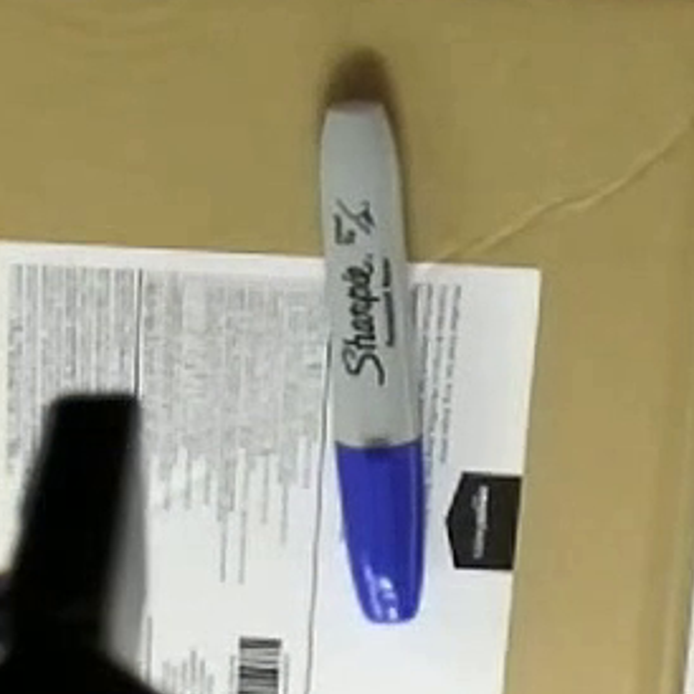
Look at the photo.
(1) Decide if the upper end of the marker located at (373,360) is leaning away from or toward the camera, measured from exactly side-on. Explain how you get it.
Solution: Ends: upper (355,101); lower (392,622)
Axis, lower to upper (right, down, forward): [-0.07, -0.95, -0.30]
Result: Toward.
